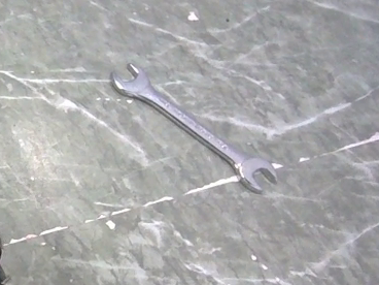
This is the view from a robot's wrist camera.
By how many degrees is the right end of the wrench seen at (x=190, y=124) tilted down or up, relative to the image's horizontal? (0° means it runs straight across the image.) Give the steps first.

Ends: right (x=272, y=186); left (x=114, y=68)
Result: down by 37 degrees

